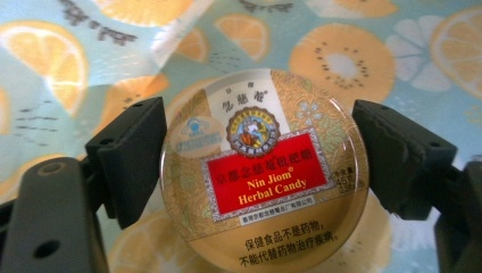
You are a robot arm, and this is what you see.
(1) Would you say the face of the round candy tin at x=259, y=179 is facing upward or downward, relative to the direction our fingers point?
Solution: Up
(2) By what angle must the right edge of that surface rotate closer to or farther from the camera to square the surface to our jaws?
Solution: Turn it farther from the camera by 4 deg
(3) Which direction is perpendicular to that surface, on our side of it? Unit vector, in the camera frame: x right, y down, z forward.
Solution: x=-0.07, y=-0.14, z=-0.99
